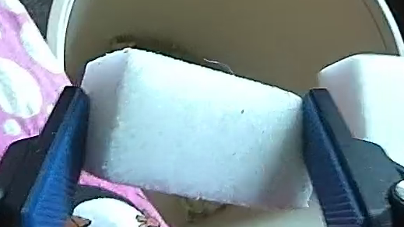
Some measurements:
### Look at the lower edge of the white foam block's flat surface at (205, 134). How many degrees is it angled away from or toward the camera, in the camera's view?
Away from the camera by 8 degrees.

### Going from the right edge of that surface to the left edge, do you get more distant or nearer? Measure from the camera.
Nearer.

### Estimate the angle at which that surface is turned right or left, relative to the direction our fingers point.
Right by 16 degrees.

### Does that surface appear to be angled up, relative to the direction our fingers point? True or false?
True.

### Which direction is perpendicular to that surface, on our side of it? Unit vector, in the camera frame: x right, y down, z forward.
[0.28, 0.08, -0.96]

